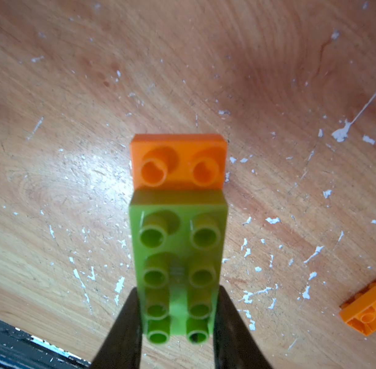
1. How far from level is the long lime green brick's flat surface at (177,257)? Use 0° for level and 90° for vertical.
2°
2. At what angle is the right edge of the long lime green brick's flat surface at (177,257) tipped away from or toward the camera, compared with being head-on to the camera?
0°
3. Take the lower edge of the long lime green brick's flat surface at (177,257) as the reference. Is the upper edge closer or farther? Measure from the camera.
Closer
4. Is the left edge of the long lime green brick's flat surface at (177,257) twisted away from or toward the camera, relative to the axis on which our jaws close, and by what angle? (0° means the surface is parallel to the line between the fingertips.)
1° toward the camera
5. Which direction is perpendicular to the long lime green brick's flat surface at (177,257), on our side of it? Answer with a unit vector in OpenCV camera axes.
[0.04, 0.40, -0.92]
